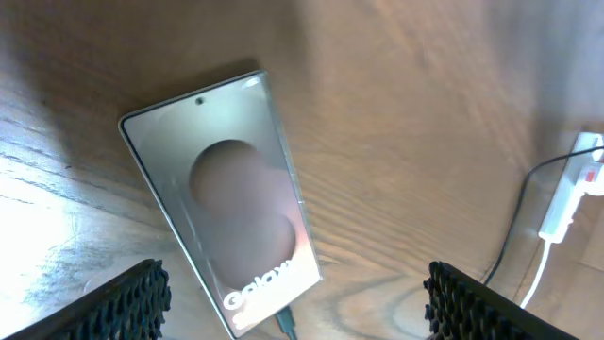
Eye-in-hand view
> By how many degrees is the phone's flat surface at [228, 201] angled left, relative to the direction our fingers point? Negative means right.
-33
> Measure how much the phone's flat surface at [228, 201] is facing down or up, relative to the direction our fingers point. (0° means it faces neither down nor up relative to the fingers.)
Up by 8°.
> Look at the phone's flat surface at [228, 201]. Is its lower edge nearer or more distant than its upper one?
More distant.
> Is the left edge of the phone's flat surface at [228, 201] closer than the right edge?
Yes.
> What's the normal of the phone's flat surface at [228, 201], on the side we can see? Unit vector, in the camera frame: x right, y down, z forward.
(0.53, 0.26, -0.81)
